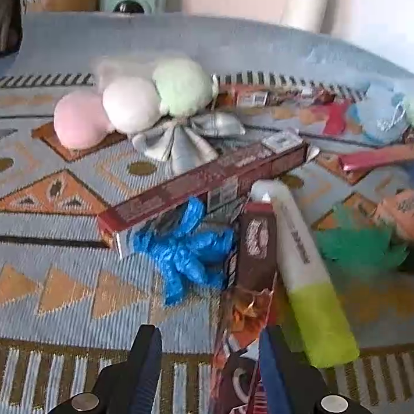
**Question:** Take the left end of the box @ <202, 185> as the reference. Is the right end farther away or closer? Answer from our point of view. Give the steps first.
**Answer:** Ends: right <307, 142>; left <98, 231>
Axis, left to right (right, down, forward): (0.75, -0.36, 0.56)
Result: Farther away.

